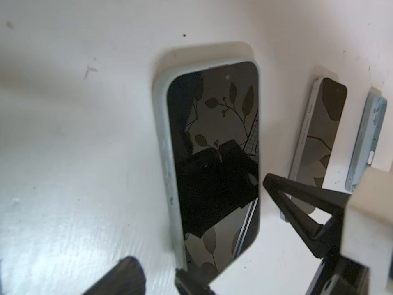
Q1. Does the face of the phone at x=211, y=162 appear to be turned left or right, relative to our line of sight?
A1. right

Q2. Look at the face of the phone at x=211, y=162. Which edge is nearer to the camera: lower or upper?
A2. upper

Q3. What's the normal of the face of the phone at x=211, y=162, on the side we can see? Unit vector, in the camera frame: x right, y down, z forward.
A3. x=0.61, y=0.32, z=-0.73

